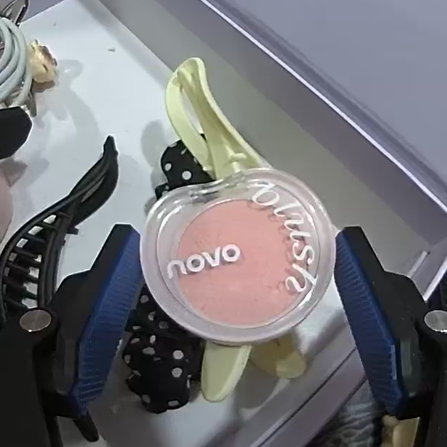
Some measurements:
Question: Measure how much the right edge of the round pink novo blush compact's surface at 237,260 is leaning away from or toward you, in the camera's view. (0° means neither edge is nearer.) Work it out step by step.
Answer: Normal (right, down, forward): (-0.09, -0.35, -0.93)
Result: 4° toward

